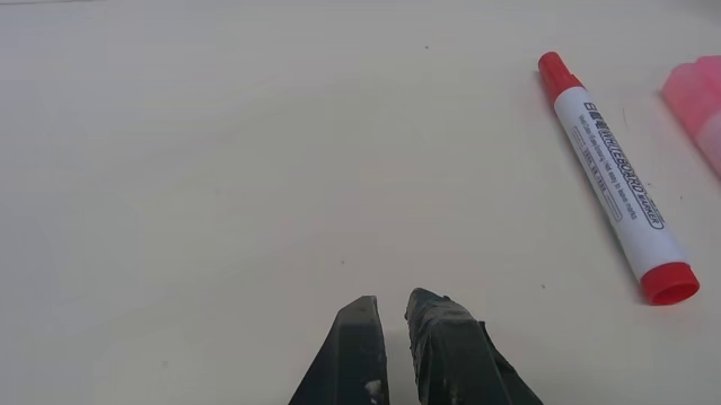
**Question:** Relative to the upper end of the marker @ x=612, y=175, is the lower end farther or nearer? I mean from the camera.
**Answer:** Nearer.

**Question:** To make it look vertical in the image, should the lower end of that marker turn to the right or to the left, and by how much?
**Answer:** Turn it 28° left.

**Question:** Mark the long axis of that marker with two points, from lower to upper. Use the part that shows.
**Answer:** x=679, y=301 and x=546, y=53

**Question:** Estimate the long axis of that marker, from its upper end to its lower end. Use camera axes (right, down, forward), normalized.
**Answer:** x=0.02, y=0.70, z=-0.71

